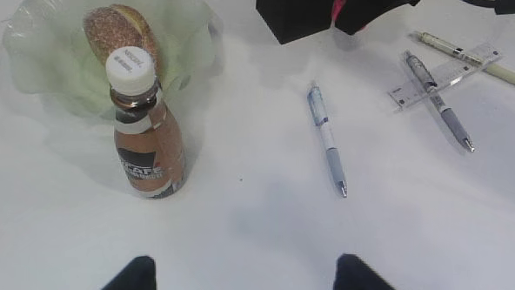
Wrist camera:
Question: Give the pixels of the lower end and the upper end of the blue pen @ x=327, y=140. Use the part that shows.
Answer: x=345, y=197 and x=310, y=84

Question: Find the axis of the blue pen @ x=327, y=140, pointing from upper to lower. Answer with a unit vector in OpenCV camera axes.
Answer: x=0.17, y=0.83, z=-0.53

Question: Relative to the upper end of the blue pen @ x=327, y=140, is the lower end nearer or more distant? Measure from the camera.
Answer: nearer

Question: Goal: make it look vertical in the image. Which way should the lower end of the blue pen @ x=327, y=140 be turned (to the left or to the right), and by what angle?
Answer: turn it 17 degrees left

